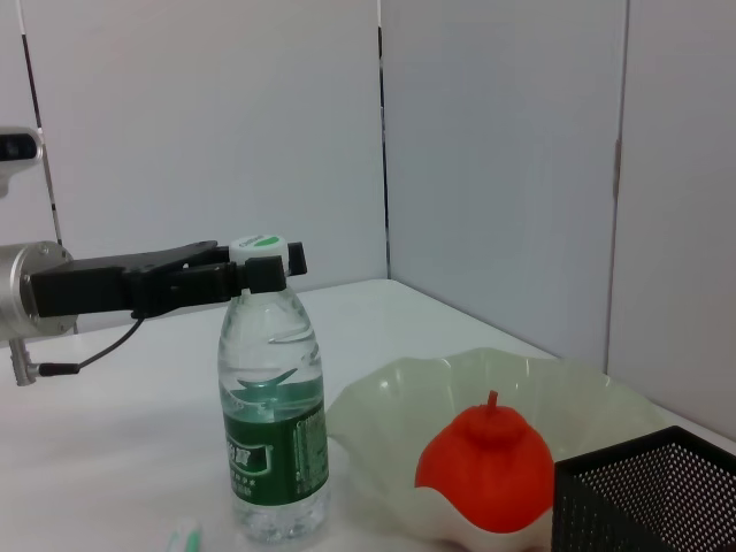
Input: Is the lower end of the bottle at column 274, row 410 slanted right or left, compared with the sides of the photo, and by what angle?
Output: 4° right
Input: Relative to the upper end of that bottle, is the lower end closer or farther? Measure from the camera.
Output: farther
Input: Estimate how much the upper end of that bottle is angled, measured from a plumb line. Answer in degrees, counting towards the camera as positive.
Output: -8
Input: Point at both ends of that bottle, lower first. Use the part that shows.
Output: column 283, row 541 and column 266, row 288
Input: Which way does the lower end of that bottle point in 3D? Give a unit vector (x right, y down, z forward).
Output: [0.05, 0.99, 0.14]
